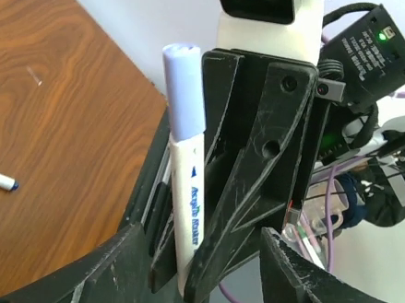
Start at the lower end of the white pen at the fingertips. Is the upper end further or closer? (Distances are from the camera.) Closer.
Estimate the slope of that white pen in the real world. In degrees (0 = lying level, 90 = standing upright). 42 deg.
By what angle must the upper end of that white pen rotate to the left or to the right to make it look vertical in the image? 0 deg.
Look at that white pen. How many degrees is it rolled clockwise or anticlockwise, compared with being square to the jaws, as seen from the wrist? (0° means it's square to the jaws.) Clockwise by 3 deg.
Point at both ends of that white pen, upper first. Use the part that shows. column 188, row 44 and column 187, row 294
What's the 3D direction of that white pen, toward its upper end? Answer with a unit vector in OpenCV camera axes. x=0.03, y=-0.82, z=-0.57
